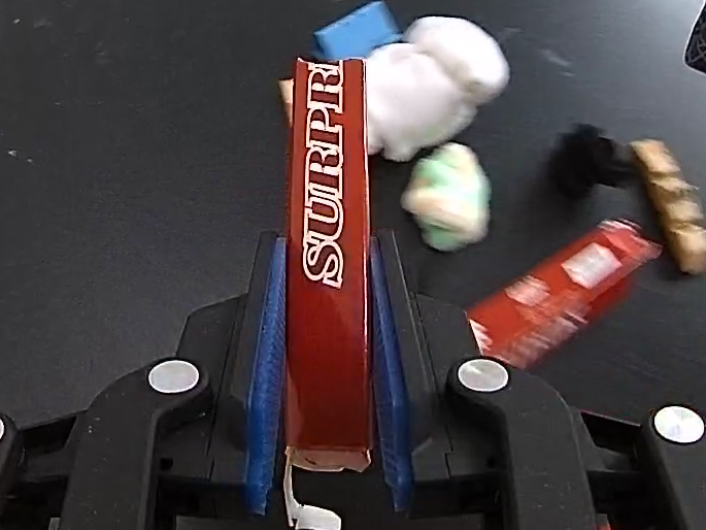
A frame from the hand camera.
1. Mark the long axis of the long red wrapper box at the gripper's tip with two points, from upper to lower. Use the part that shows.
column 327, row 59 and column 330, row 471
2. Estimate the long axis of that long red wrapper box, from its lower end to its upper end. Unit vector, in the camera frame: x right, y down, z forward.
(-0.02, -0.97, 0.25)
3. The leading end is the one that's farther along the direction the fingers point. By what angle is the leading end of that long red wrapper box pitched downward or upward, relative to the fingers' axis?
up by 46 degrees
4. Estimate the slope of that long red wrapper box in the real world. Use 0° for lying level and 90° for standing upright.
6 degrees
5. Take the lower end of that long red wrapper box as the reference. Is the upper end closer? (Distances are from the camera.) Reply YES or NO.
NO
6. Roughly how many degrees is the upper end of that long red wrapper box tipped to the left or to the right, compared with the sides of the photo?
0 degrees
